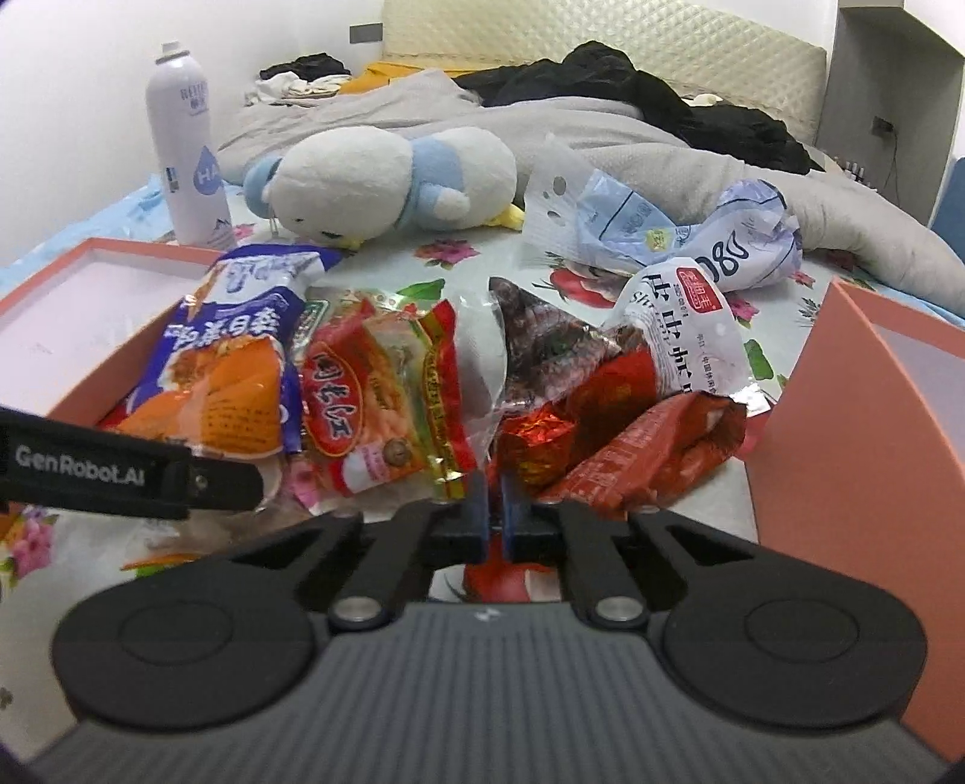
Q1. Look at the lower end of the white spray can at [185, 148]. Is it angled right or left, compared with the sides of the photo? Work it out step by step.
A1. Ends: lower [207, 257]; upper [176, 39]
Result: right

